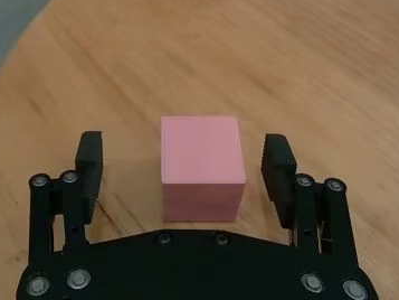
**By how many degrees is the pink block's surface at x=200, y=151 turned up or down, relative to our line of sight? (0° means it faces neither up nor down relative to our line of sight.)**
Up by 33°

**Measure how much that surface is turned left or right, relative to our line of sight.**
Right by 4°

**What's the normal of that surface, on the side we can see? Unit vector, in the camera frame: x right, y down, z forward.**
(0.06, -0.55, -0.83)

